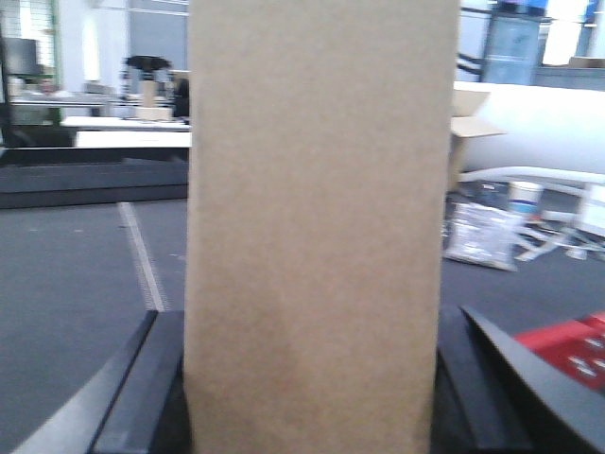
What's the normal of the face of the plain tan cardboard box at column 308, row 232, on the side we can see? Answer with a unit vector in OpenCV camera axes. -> [0.04, 0.10, -0.99]
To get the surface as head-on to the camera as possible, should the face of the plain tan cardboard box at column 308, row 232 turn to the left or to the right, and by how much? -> turn it left by 3°
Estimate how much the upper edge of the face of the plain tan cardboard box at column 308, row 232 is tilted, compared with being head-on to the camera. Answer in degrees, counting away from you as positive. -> -6
